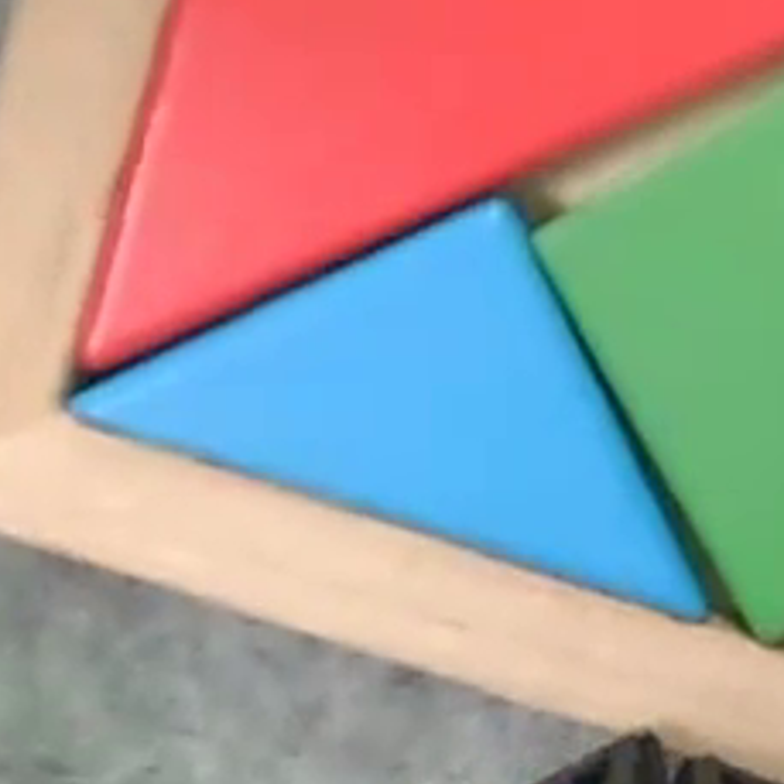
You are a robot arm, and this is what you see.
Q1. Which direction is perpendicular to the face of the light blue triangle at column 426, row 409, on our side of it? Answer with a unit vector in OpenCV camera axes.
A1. [-0.14, 0.16, -0.98]

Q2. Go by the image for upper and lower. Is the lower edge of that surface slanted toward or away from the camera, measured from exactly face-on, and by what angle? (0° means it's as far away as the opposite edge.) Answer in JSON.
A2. {"direction": "away", "degrees": 10}

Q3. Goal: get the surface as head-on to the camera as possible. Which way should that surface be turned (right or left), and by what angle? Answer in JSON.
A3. {"turn": "right", "degrees": 7}

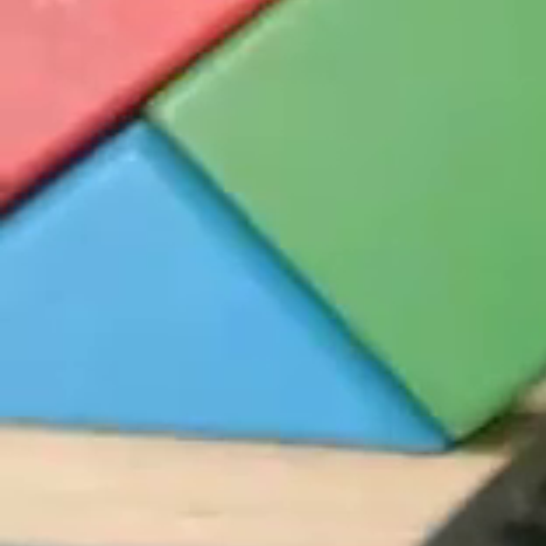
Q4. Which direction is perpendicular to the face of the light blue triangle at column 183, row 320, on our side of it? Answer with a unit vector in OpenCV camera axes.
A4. [-0.37, 0.34, -0.86]

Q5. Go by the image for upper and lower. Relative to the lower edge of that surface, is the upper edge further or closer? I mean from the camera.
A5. Closer.

